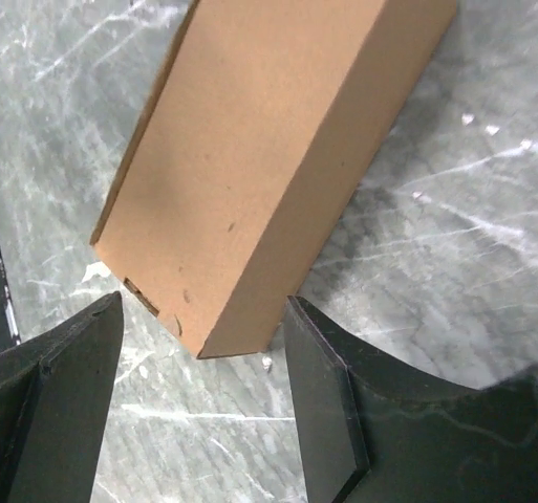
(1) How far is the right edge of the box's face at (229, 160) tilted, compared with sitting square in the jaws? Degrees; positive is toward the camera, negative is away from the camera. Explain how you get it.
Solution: Normal (right, down, forward): [-0.53, -0.06, -0.85]
Line between the fingertips: [1.00, 0.00, 0.10]
Result: 37
